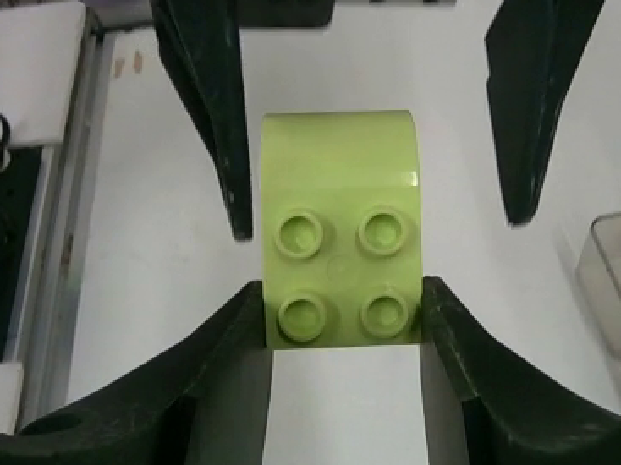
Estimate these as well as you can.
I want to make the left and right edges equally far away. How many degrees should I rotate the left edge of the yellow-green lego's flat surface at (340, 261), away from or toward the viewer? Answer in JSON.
{"turn": "none", "degrees": 0}
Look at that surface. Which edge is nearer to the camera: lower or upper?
Upper.
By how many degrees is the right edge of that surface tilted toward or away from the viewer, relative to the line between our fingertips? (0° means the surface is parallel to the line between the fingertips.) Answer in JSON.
{"direction": "away", "degrees": 3}
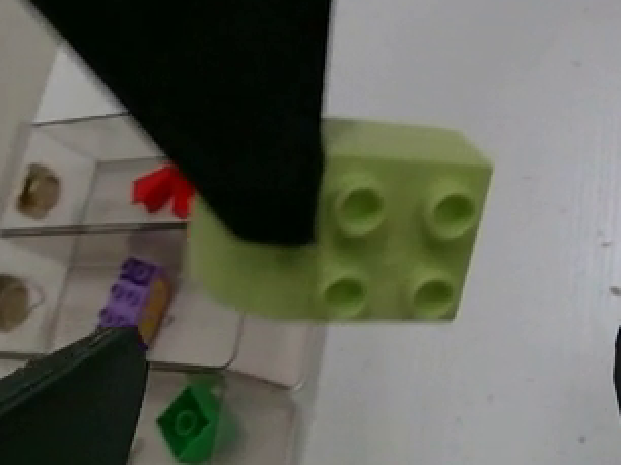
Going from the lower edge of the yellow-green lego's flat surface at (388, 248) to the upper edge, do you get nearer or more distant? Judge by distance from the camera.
Nearer.
